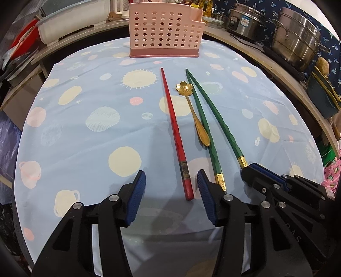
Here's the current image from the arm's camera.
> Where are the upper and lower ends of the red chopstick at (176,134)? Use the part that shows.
(161,67) and (190,200)
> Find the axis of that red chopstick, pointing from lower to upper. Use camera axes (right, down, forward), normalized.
[-0.15, -0.83, 0.53]
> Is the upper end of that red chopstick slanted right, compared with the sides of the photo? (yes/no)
No.
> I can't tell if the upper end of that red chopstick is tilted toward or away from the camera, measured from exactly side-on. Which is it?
Away from the camera.
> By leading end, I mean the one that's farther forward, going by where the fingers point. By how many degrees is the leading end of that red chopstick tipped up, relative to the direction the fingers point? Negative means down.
42
